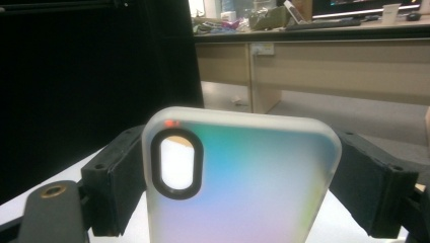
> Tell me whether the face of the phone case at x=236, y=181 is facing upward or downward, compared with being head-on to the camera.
downward
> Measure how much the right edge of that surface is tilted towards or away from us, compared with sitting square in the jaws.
2 degrees towards us
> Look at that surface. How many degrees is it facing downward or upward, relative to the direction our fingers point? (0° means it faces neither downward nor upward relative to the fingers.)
4 degrees downward
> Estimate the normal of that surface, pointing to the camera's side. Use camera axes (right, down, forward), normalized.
[-0.02, 0.38, -0.93]
